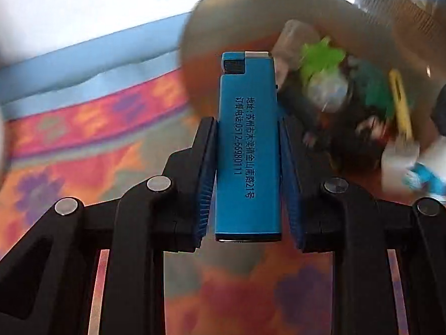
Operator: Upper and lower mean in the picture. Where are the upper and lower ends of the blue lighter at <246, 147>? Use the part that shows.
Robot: <245, 51> and <246, 241>
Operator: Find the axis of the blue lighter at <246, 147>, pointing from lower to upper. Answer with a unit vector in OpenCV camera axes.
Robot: x=0.03, y=-0.95, z=0.30
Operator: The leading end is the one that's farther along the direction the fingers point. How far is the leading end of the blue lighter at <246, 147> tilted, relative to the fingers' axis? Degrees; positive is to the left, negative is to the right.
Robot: 0
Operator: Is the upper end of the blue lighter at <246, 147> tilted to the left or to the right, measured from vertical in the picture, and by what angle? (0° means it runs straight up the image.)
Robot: 0 deg
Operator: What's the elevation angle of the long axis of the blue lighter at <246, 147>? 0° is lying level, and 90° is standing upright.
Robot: 7 deg
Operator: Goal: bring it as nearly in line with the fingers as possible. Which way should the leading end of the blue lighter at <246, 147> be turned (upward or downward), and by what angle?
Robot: turn it downward by 35 deg
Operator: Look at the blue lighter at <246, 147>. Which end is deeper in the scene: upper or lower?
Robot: the upper end
